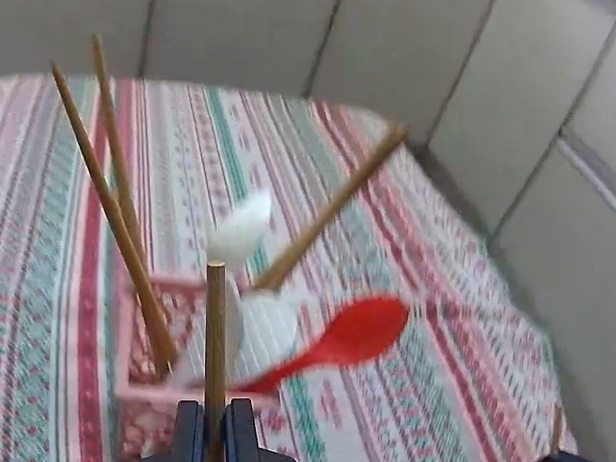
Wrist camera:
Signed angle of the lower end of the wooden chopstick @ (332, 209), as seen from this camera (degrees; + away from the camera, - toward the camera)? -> -5
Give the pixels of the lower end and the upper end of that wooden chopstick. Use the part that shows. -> (258, 292) and (403, 126)
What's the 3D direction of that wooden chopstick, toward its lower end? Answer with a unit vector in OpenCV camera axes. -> x=-0.66, y=0.75, z=-0.02
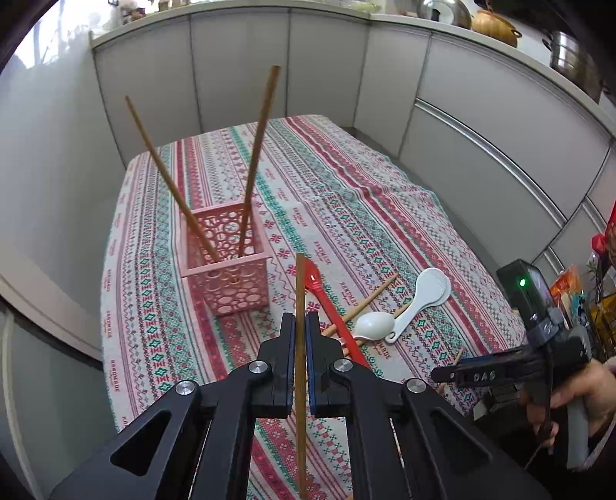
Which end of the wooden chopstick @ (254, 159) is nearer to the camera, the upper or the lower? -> the upper end
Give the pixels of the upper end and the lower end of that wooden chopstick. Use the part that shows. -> (276, 65) and (240, 257)
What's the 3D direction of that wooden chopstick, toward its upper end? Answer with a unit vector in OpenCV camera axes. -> x=0.25, y=-0.83, z=-0.50
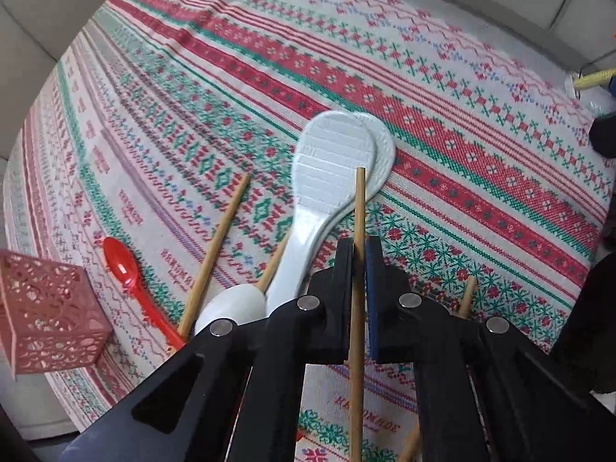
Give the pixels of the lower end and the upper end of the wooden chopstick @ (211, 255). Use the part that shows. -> (181, 337) and (248, 174)
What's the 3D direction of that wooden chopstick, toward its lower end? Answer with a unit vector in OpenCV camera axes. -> x=-0.40, y=0.91, z=-0.06
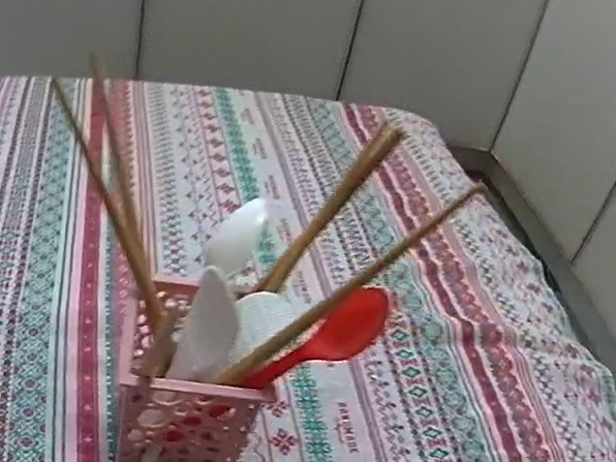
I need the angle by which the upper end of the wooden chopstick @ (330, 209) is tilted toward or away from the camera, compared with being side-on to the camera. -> 0 degrees
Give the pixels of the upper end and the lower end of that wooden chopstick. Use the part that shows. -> (396, 126) and (262, 292)
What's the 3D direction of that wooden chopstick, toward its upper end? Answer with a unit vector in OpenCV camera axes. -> x=0.64, y=-0.77, z=-0.04
